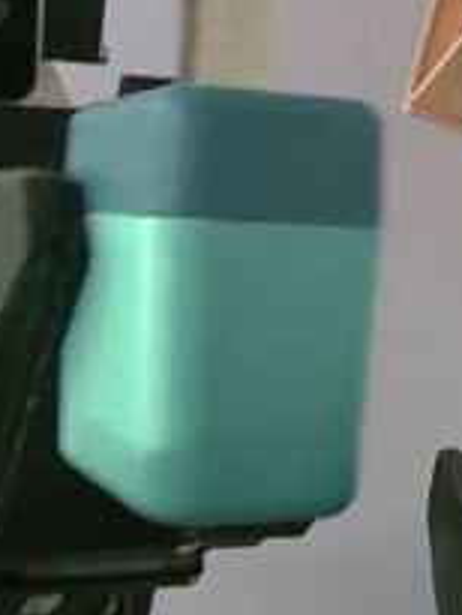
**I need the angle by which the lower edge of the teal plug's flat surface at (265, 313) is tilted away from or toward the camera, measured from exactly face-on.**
Away from the camera by 5 degrees

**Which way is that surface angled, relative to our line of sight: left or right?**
Right

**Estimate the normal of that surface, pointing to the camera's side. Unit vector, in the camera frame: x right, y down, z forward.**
(0.33, 0.08, -0.94)

